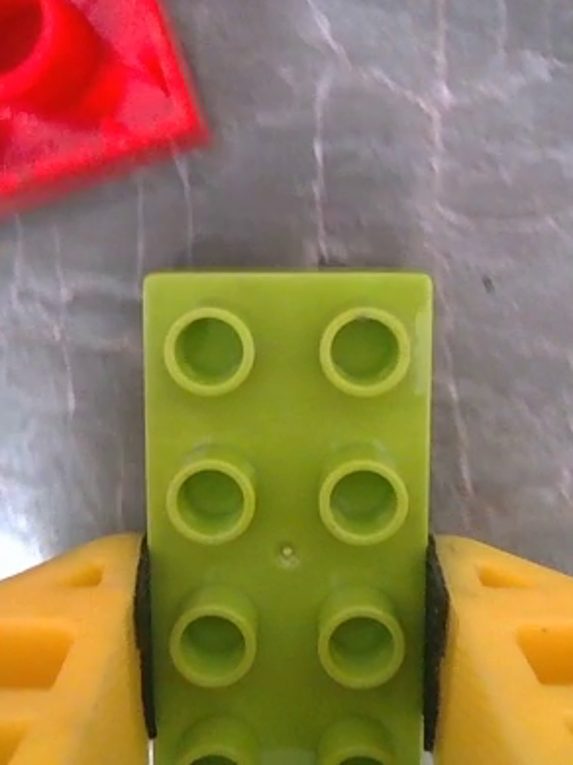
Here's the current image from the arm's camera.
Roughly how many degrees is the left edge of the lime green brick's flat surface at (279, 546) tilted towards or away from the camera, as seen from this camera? away by 1°
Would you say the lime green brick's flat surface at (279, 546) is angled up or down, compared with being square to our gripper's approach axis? up
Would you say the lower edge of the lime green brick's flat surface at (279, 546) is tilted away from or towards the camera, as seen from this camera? away
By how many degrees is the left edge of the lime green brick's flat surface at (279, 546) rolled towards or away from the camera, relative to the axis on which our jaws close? 0°
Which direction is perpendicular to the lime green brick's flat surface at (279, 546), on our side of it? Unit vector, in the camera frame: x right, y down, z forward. (0.00, 0.15, -0.99)
